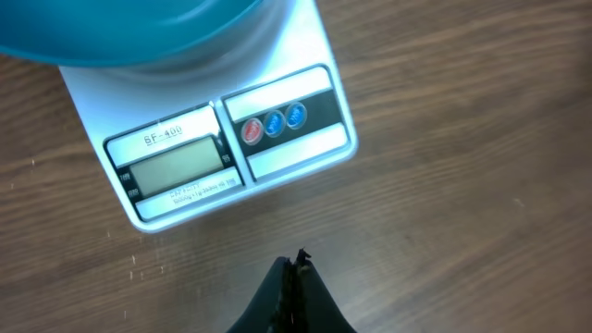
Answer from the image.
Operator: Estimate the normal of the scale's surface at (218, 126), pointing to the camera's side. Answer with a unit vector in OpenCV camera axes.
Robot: x=0.16, y=0.17, z=-0.97
